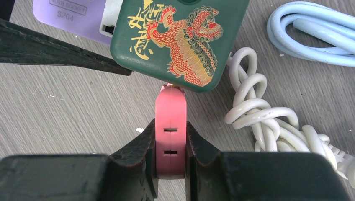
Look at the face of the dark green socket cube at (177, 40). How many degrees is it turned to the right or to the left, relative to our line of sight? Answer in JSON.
{"direction": "left", "degrees": 3}
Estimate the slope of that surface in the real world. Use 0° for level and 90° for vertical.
5 deg
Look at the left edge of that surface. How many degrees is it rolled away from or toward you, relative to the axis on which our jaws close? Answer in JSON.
{"direction": "away", "degrees": 3}
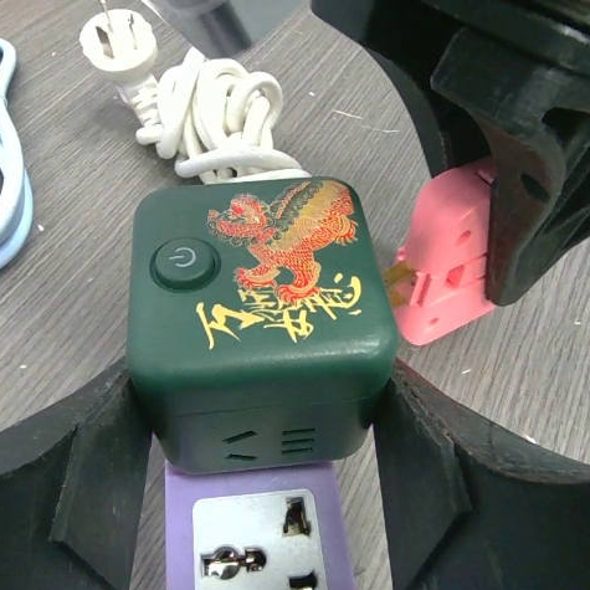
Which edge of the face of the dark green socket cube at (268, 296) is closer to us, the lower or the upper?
lower
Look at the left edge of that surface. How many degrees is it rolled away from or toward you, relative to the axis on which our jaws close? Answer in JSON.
{"direction": "away", "degrees": 1}
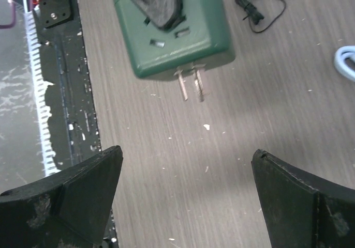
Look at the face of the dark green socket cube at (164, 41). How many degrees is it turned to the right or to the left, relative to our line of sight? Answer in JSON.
{"direction": "left", "degrees": 23}
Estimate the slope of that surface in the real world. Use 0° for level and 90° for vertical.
12 deg
